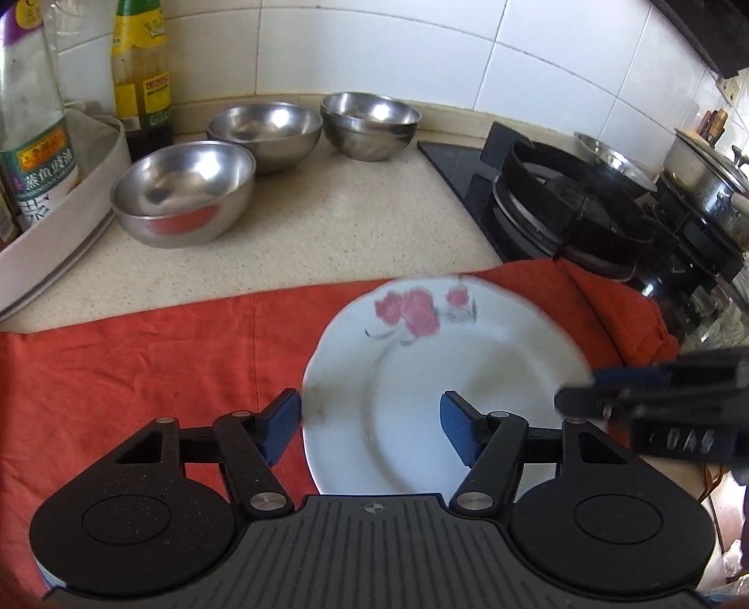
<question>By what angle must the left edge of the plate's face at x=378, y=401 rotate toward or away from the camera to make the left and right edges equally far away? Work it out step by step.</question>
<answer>Normal (right, down, forward): (0.26, -0.48, -0.84)
Result: Turn it 16° away from the camera</answer>
